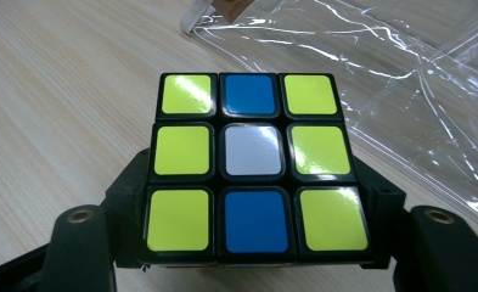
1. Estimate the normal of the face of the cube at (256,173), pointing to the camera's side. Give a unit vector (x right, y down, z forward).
(0.02, -0.40, -0.92)
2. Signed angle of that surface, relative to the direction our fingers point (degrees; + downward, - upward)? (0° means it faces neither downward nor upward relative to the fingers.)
-41
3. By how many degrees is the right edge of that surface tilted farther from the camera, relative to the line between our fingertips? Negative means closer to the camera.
-3
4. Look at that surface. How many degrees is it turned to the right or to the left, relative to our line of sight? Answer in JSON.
{"direction": "right", "degrees": 5}
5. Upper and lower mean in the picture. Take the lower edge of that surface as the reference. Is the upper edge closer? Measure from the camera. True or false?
false
